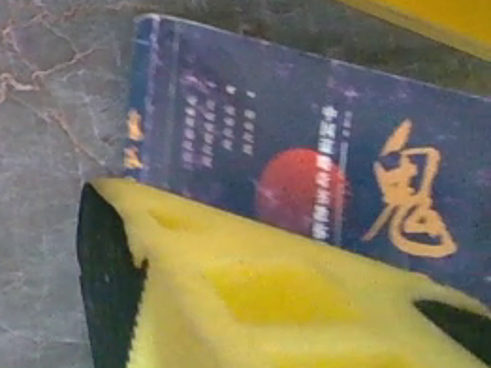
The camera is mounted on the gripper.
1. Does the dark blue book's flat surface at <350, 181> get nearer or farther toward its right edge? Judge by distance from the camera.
Farther.
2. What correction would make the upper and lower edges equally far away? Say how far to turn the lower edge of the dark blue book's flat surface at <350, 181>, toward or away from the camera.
Turn it toward the camera by 3 degrees.
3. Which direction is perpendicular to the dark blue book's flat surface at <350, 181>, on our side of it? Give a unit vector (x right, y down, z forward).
x=0.71, y=0.05, z=-0.70
